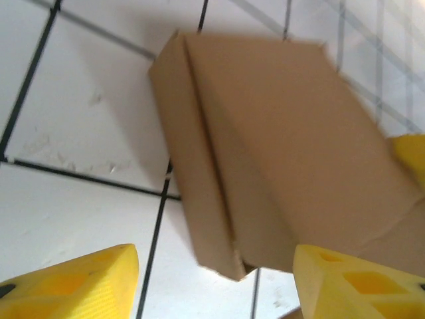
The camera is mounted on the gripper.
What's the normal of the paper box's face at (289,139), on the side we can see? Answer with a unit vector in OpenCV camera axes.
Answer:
[0.40, -0.42, -0.81]
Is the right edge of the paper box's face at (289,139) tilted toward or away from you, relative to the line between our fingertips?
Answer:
away
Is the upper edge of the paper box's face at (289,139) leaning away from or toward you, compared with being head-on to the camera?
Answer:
away
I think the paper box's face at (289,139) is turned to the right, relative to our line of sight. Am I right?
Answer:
yes
